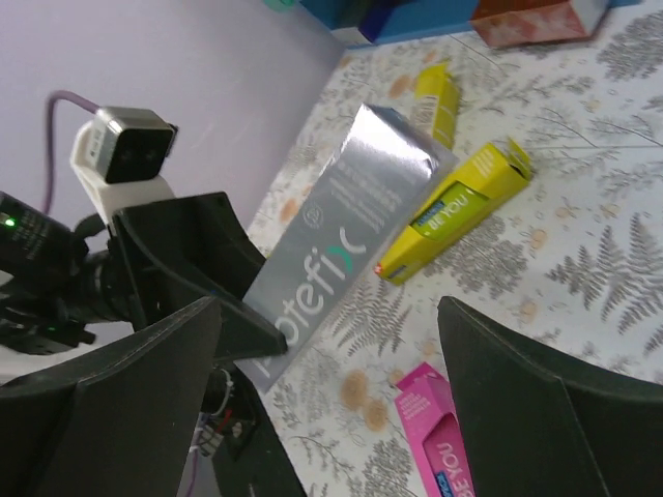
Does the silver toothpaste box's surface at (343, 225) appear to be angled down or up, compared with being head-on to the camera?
Down
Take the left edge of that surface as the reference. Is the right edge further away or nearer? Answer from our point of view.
Nearer
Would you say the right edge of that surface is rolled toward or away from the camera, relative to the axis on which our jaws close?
Toward the camera
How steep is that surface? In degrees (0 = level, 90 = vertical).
43 degrees
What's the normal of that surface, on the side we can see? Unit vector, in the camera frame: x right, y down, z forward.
x=-0.49, y=0.24, z=-0.84
